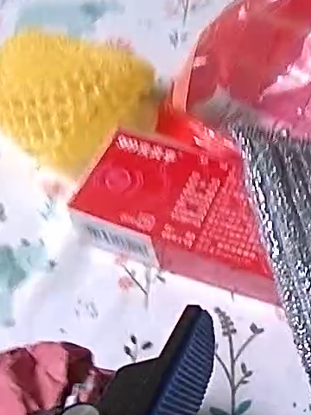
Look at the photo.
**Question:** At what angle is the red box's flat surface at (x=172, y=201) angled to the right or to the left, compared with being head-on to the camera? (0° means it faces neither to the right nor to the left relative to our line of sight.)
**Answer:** 5 degrees left.

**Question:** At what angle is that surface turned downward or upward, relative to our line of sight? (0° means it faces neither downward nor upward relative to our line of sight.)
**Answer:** 35 degrees up.

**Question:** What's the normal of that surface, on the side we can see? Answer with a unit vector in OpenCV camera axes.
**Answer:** x=-0.11, y=-0.56, z=-0.82

